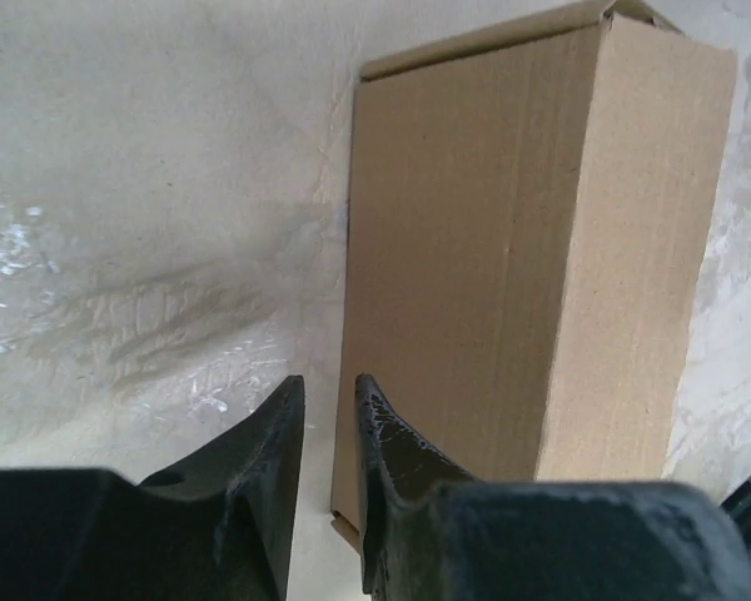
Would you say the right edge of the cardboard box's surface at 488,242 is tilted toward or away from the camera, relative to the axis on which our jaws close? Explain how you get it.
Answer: Normal (right, down, forward): [-0.79, 0.07, -0.60]
Line between the fingertips: [1.00, 0.00, 0.05]
Result: toward the camera
